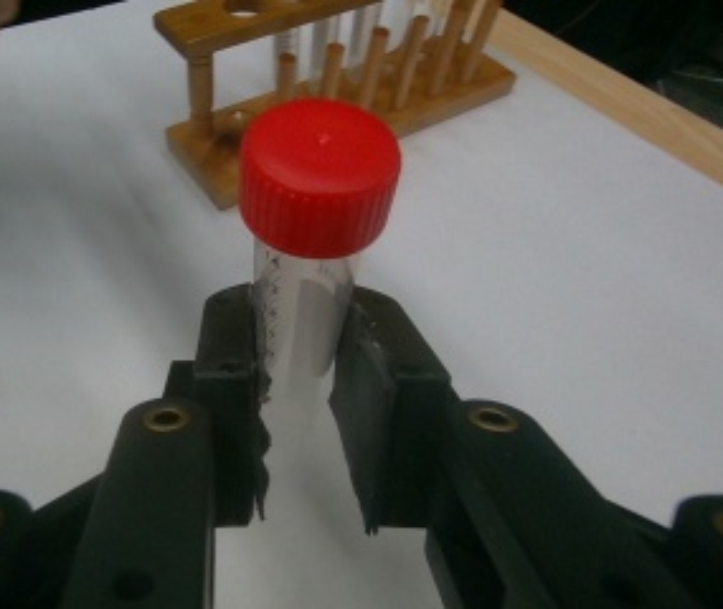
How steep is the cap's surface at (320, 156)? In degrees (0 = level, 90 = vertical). 4°
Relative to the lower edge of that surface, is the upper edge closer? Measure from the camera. no
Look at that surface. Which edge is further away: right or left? the right edge
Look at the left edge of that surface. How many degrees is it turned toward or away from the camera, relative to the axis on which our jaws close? away from the camera by 1°
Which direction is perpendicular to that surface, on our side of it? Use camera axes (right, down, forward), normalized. [0.17, -0.54, -0.82]
